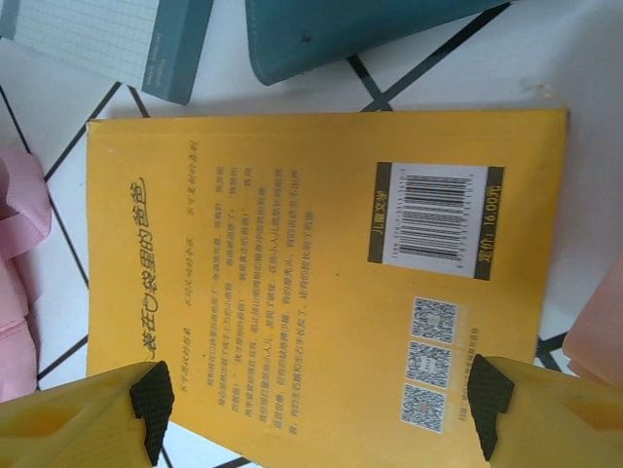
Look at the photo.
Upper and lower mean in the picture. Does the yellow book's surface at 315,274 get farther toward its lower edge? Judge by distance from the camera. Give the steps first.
Normal (right, down, forward): x=-0.45, y=0.08, z=-0.89
Result: yes
